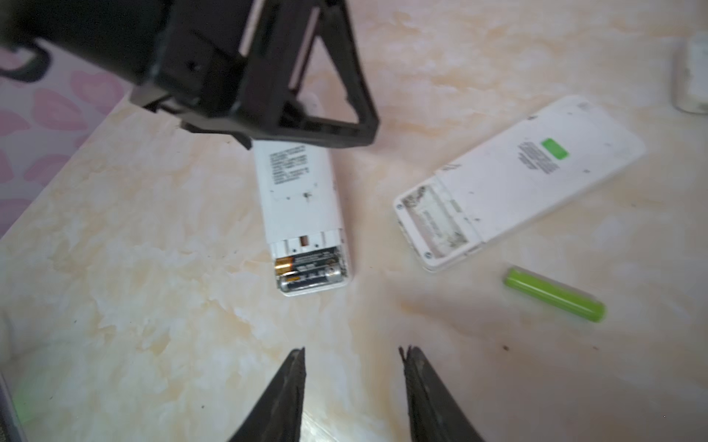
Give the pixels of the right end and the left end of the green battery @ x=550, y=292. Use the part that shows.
x=604, y=315 and x=506, y=273
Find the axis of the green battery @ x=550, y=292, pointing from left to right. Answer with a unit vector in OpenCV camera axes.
x=0.84, y=0.35, z=-0.42
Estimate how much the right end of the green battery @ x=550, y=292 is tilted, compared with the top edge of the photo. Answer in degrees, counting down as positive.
23
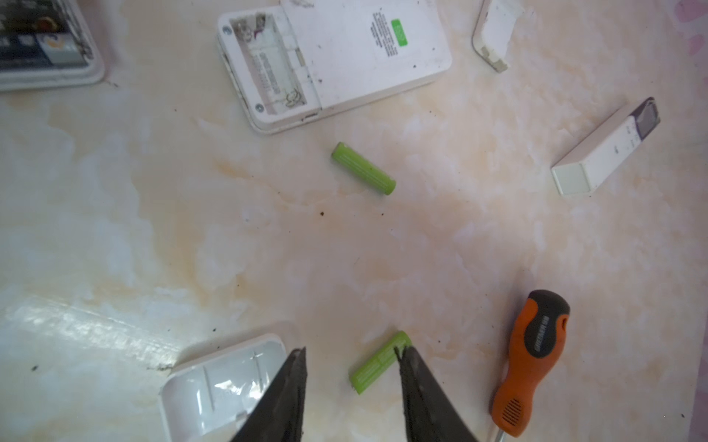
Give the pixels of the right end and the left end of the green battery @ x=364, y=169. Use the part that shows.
x=393, y=189 and x=335, y=148
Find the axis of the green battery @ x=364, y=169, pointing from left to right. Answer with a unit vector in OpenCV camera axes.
x=0.82, y=0.48, z=0.31
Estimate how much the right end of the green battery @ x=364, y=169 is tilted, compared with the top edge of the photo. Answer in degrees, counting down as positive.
36
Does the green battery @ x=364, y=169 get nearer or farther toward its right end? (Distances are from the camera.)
Farther.
